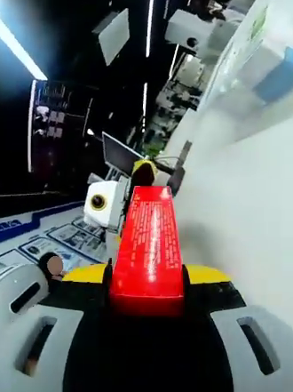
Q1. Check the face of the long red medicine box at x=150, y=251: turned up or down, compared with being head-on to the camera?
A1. up

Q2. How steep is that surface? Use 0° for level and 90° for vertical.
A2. 68 deg

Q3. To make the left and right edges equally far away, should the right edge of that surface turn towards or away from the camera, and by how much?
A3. turn it towards the camera by 3 deg

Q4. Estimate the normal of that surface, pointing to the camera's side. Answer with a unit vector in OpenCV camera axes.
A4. [0.03, -0.90, -0.44]

